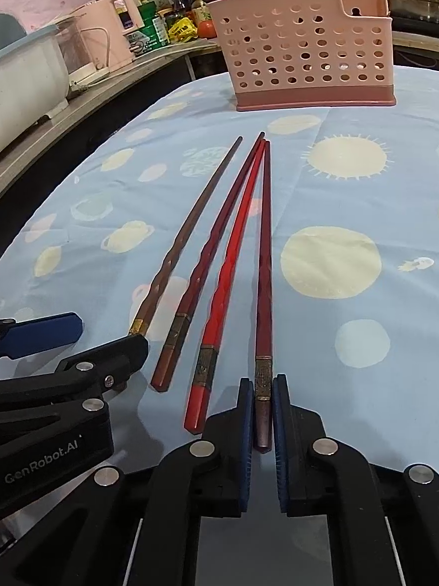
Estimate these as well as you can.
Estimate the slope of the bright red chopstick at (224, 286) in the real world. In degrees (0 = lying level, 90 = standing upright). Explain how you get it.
Ends: upper (263, 140); lower (192, 433)
Axis, lower to upper (right, down, forward): (0.20, -0.81, 0.56)
Up: (-0.31, -0.58, -0.76)
Result: 1°.
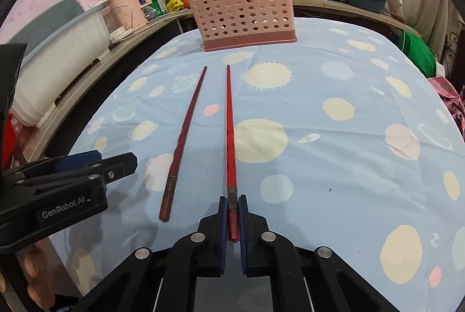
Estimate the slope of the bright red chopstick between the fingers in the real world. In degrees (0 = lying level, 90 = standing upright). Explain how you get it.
Ends: upper (228, 65); lower (234, 241)
Axis, lower to upper (right, down, forward): (-0.03, -0.80, 0.60)
Up: (-0.22, -0.56, -0.80)
Result: 1°.
